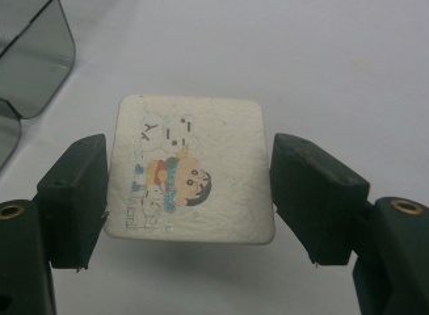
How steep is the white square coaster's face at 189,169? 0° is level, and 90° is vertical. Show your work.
Normal (right, down, forward): x=0.17, y=-0.37, z=-0.91
Up: x=0.11, y=-0.47, z=-0.88
Result: 7°.
